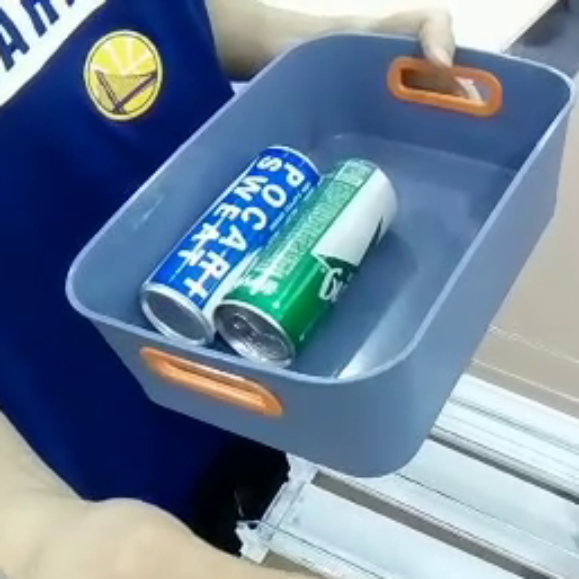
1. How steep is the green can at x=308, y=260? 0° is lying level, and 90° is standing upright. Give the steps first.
Ends: upper x=381, y=170; lower x=237, y=352
Axis, lower to upper (right, down, forward): (0.53, -0.69, 0.49)
Up: (-0.19, -0.64, -0.74)
Result: 1 degree
